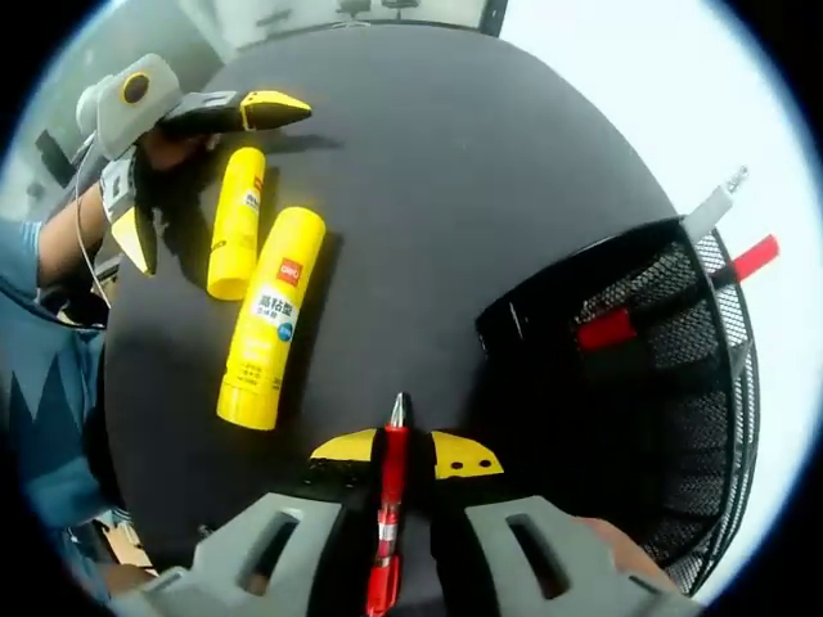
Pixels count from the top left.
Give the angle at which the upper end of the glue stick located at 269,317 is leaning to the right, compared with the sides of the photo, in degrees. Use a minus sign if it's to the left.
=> 16
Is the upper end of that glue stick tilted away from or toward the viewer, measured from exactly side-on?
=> Away
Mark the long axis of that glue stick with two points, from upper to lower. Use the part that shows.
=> 306,210 and 246,427
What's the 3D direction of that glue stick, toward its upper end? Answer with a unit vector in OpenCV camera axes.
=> (0.13, -0.93, 0.35)
